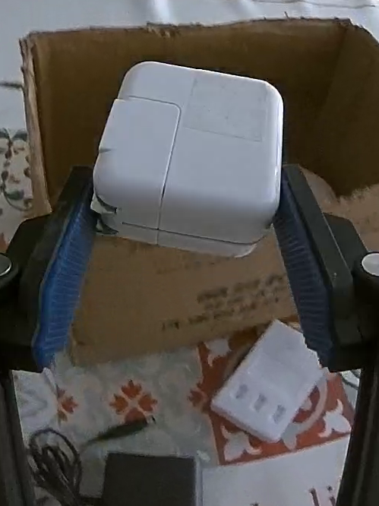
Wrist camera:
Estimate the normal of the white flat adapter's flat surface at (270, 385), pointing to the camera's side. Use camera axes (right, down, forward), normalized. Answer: (0.11, -0.50, -0.86)
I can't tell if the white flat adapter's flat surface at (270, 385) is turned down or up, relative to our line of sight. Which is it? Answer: Up
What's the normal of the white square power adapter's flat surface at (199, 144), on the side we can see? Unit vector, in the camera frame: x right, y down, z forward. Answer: (0.11, -0.33, -0.94)
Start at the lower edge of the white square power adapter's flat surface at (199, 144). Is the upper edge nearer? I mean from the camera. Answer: No
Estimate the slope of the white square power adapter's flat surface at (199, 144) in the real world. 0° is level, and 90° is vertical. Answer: 11°
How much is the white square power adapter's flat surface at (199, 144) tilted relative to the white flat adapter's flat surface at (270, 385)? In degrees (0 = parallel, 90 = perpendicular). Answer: 10°
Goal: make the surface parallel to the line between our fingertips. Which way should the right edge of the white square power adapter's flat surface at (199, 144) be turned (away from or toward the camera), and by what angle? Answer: Turn it 5° toward the camera
